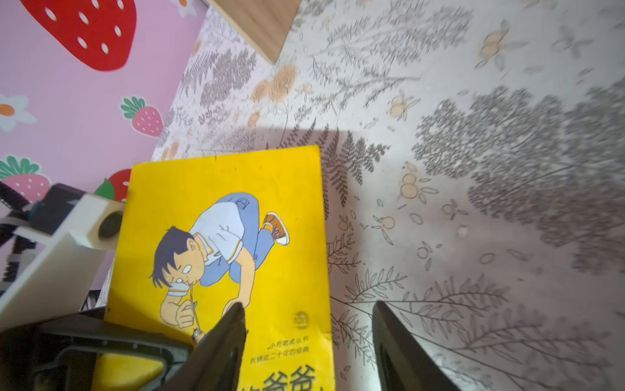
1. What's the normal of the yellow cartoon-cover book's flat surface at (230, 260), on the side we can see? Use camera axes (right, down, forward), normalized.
[-0.05, -0.25, -0.97]
